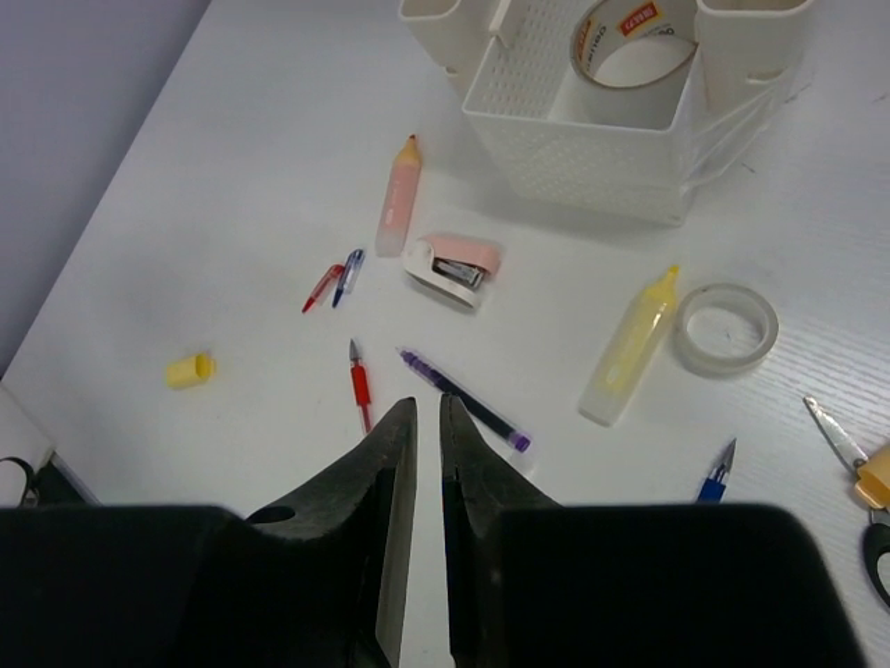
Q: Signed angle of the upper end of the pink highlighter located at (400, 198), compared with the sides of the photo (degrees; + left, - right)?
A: -13
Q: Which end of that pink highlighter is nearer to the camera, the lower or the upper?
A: Lower
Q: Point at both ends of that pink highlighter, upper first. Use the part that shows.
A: (414, 135) and (386, 258)
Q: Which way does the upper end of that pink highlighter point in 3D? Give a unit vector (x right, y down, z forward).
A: x=0.19, y=-0.96, z=0.20
